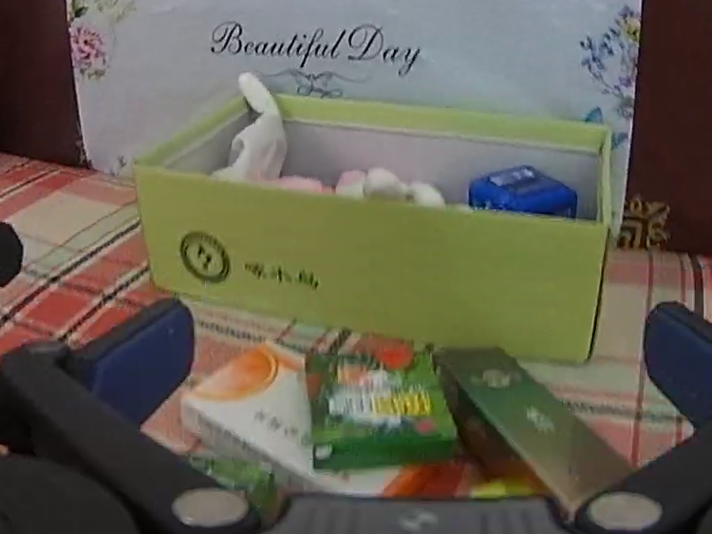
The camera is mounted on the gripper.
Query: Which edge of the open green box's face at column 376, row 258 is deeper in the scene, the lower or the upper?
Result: lower
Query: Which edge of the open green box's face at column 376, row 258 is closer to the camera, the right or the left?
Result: right
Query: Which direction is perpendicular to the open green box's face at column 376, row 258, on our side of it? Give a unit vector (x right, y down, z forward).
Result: x=-0.33, y=0.50, z=-0.80
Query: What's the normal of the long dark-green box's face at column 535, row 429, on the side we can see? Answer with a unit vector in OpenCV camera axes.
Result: x=0.03, y=-0.95, z=-0.31
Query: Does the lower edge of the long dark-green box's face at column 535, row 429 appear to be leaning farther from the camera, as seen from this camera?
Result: no
